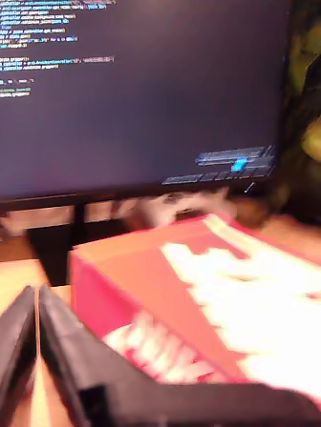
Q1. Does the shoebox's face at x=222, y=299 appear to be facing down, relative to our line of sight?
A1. no

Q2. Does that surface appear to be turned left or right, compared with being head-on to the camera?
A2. right

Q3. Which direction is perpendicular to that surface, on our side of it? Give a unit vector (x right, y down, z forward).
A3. [0.11, -0.92, -0.39]

